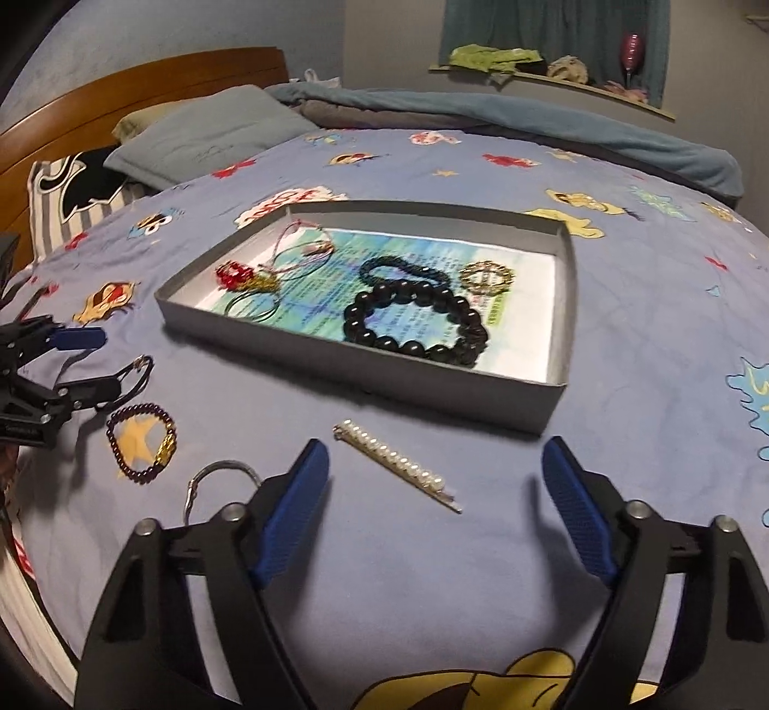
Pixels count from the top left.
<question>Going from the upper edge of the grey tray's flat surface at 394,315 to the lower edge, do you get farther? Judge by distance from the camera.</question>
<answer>No</answer>
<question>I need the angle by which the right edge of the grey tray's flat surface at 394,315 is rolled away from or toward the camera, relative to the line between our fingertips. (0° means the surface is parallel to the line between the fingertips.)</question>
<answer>Toward by 2°</answer>
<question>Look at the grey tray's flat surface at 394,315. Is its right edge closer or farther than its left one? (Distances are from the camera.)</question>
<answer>Closer</answer>
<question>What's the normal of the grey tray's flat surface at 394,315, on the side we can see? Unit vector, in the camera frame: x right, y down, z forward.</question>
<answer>[-0.13, -0.72, -0.69]</answer>
